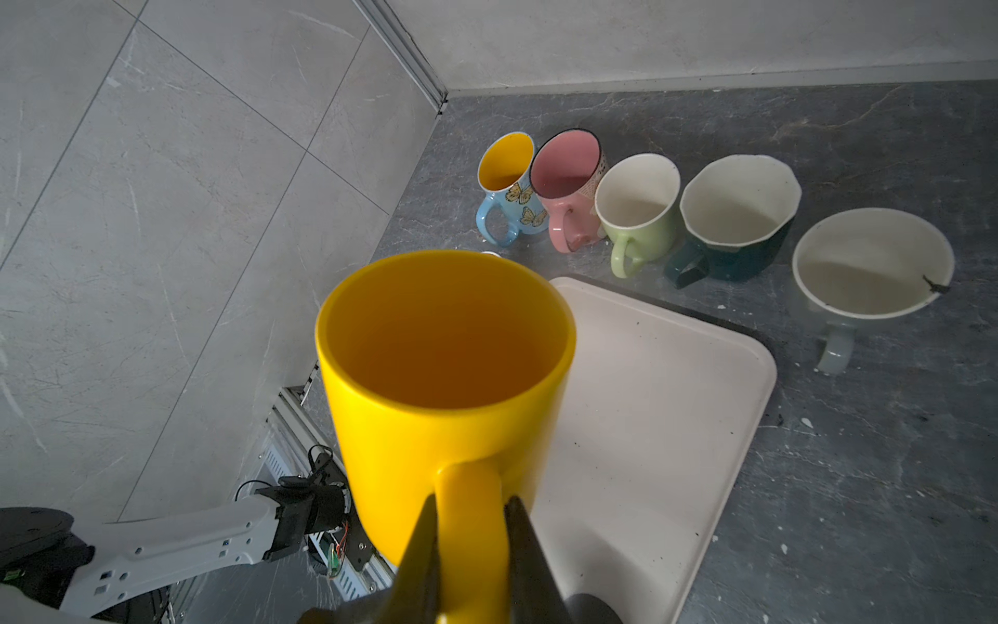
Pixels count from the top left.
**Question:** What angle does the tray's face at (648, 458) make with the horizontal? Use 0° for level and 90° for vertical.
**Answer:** 0 deg

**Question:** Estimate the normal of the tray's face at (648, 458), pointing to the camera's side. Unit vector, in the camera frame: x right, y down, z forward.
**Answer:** [-0.47, -0.32, -0.82]

